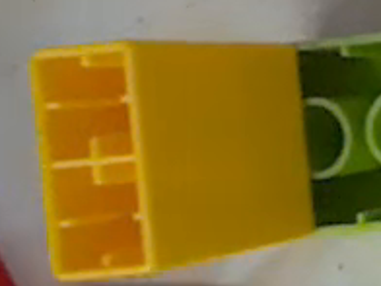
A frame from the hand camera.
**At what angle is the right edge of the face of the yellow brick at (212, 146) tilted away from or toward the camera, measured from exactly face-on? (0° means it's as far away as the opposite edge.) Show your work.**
Normal (right, down, forward): [0.78, -0.08, -0.62]
Result: Away by 52 degrees

